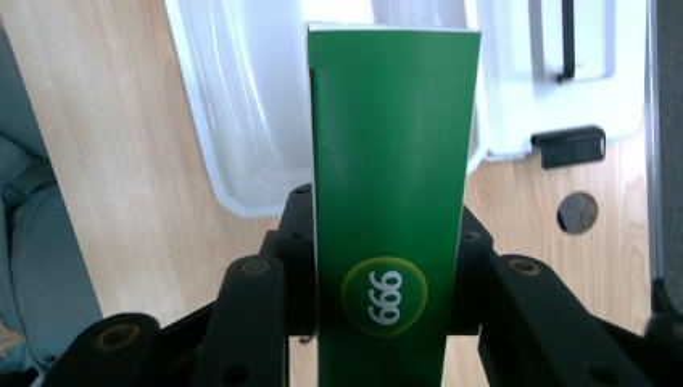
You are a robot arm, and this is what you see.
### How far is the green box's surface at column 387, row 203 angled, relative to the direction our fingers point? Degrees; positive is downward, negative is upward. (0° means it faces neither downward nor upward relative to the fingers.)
-1

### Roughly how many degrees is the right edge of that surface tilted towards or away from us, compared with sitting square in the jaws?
towards us by 1°

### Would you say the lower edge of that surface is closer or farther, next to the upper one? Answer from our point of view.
farther

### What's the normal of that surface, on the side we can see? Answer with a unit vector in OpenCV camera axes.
(-0.01, 0.29, -0.96)

